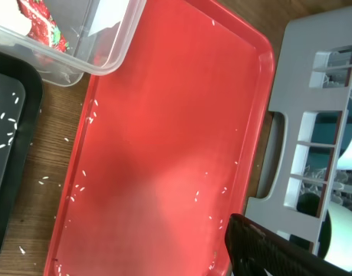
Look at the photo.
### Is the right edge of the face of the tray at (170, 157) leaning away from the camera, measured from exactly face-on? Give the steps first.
Normal (right, down, forward): [0.66, 0.09, -0.75]
Result: Yes.

